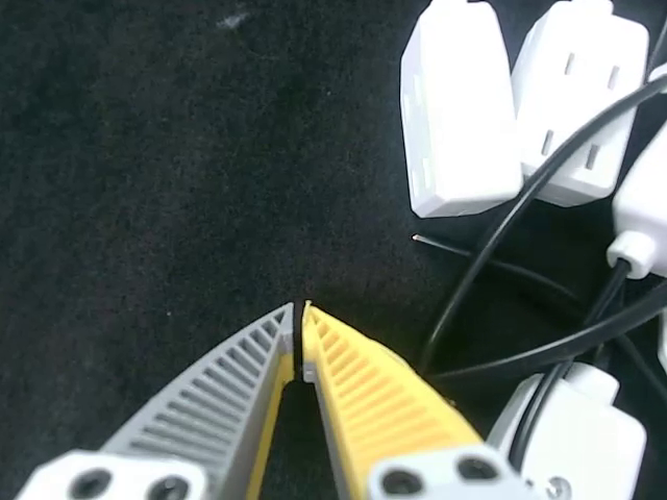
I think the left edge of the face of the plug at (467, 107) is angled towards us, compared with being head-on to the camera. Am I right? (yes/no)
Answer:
Yes
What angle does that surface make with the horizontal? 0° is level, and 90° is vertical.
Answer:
4°
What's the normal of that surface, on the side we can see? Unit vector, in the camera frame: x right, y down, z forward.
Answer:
[0.13, -0.06, -0.99]
